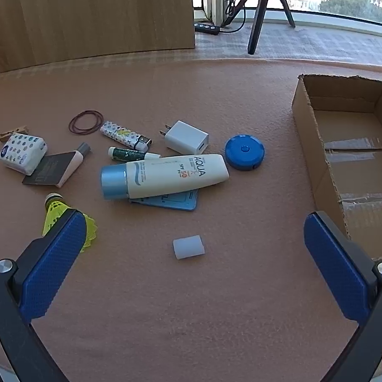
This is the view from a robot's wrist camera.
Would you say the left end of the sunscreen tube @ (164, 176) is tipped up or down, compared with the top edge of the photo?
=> down
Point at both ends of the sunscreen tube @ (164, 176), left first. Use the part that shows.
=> (101, 185) and (227, 165)
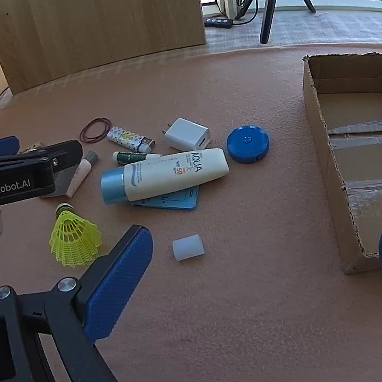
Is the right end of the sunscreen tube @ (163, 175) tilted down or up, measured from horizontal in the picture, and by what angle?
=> up by 14°
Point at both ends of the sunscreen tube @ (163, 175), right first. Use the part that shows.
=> (226, 159) and (101, 191)
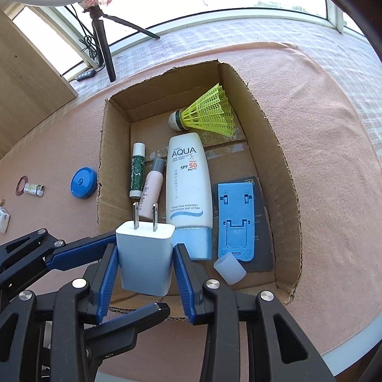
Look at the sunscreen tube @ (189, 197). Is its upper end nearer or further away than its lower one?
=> further away
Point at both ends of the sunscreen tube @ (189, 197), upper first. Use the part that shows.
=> (182, 134) and (194, 261)
